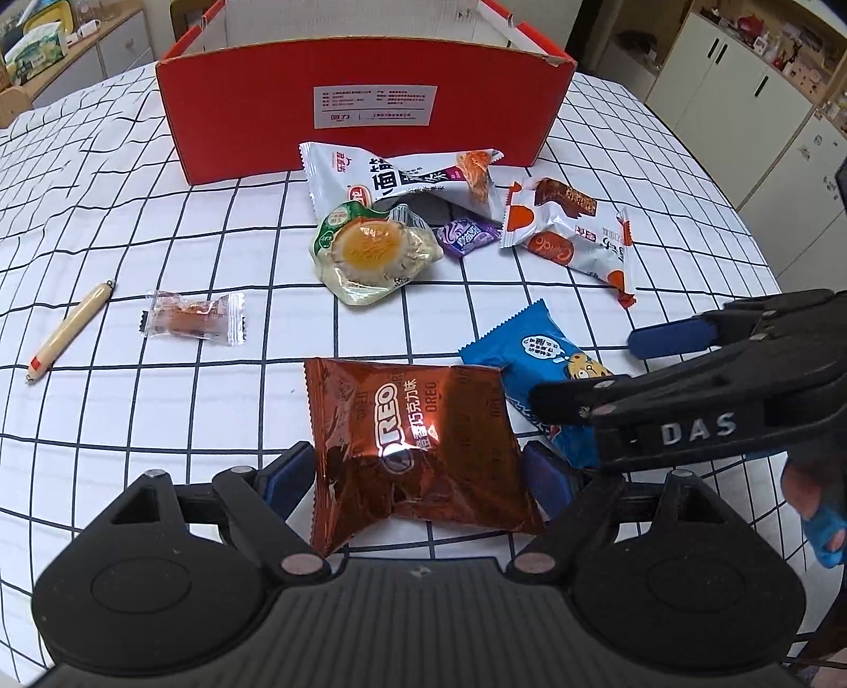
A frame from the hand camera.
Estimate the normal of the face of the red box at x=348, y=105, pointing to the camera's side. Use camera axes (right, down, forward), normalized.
[0.18, 0.91, -0.38]
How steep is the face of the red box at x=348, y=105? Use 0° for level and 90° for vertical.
87°
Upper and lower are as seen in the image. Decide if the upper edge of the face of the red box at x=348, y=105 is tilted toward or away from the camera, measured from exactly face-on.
Toward the camera
